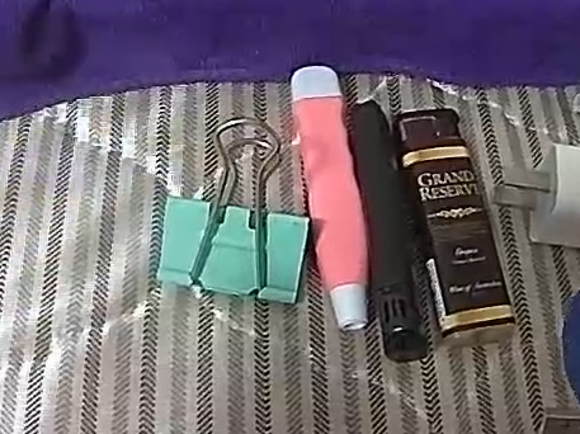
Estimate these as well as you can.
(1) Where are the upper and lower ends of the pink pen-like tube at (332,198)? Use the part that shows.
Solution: (310,66) and (354,330)
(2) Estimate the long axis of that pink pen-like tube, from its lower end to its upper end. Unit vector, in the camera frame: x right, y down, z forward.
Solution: (-0.12, -0.90, 0.41)
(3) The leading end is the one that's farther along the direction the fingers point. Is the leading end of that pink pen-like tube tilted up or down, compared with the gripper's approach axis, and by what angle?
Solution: Up by 38°
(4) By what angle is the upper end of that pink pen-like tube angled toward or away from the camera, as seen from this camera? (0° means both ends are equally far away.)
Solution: Away from the camera by 26°
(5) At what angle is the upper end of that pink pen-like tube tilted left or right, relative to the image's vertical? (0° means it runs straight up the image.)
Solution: Left by 10°
